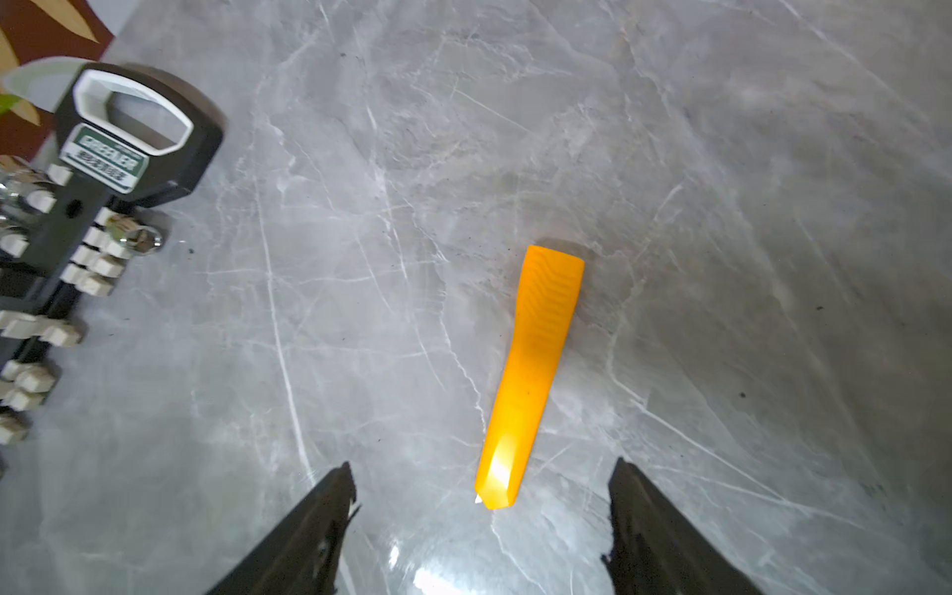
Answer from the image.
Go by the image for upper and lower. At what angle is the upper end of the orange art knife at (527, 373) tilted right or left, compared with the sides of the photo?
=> 15° right
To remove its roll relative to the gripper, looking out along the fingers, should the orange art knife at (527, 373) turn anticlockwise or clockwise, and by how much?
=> turn it 19° anticlockwise
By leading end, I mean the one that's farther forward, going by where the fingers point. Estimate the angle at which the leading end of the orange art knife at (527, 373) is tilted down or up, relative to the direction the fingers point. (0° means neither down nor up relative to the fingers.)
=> 59° up
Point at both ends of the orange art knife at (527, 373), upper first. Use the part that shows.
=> (560, 251) and (492, 510)
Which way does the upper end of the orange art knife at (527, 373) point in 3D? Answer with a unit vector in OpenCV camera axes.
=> (0.28, -0.96, 0.07)
